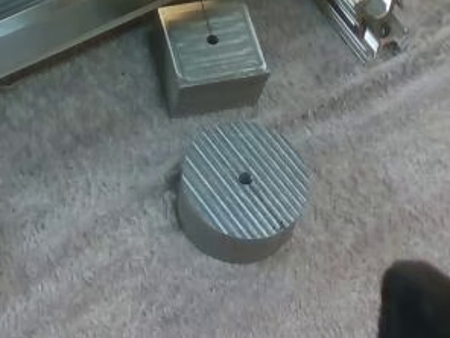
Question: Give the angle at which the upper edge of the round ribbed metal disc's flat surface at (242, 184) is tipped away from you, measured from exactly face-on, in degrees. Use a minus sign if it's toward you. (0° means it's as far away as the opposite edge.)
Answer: 22

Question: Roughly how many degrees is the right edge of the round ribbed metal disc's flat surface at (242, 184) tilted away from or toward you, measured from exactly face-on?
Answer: 8° away from me

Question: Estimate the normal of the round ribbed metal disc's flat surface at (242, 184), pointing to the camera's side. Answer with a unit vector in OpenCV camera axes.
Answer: x=0.11, y=-0.38, z=-0.92

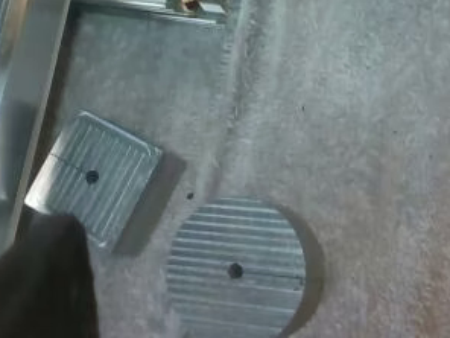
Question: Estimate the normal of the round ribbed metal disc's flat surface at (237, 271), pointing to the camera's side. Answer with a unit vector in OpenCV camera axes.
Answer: x=-0.31, y=-0.07, z=-0.95

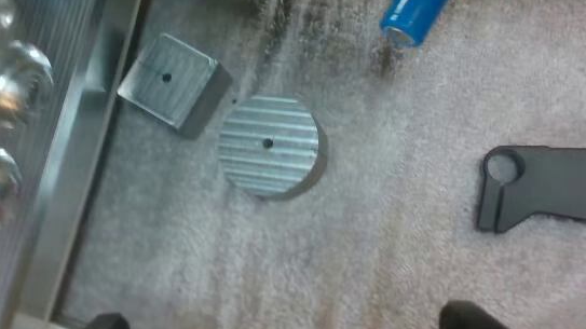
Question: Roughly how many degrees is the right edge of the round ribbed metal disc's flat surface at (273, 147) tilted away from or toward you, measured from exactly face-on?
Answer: 13° toward me

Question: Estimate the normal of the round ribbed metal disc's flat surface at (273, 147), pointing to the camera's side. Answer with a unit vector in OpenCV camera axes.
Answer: x=-0.20, y=-0.11, z=-0.97

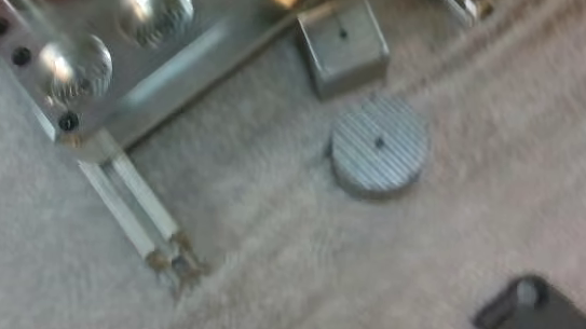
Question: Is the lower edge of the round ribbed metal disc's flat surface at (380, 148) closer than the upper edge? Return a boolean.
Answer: true

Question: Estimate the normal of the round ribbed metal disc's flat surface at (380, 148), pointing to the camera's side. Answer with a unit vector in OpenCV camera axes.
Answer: x=-0.11, y=-0.34, z=-0.93

